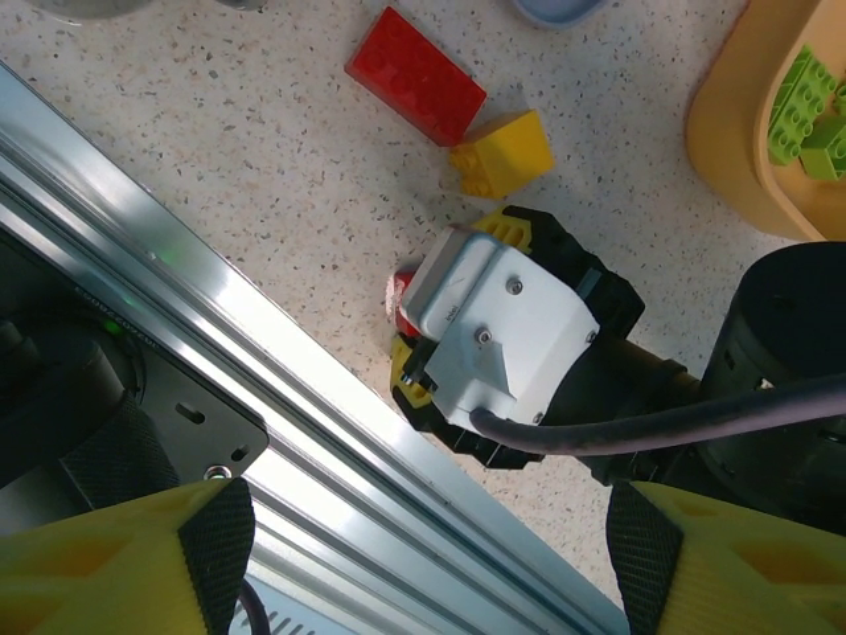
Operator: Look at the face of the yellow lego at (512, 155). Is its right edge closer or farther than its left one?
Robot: Farther
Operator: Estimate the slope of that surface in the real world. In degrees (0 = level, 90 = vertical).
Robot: 1 deg
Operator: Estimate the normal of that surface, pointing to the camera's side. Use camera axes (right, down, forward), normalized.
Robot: x=0.35, y=0.31, z=-0.89
